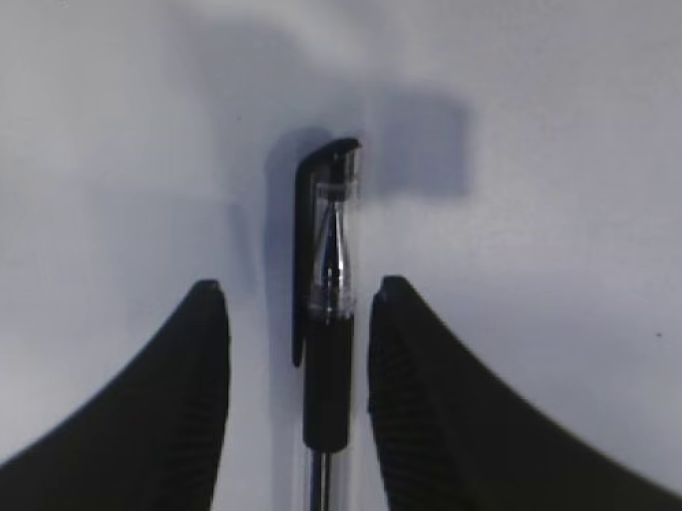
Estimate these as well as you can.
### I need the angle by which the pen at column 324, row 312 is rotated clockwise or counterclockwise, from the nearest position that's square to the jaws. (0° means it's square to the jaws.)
counterclockwise by 1°

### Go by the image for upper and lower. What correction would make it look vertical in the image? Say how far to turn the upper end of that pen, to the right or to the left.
turn it to the right by 1°

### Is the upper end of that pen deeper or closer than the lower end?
closer

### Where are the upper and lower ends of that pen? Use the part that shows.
column 322, row 138 and column 326, row 510

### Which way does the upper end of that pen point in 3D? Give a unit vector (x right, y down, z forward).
(0.00, -0.94, -0.33)

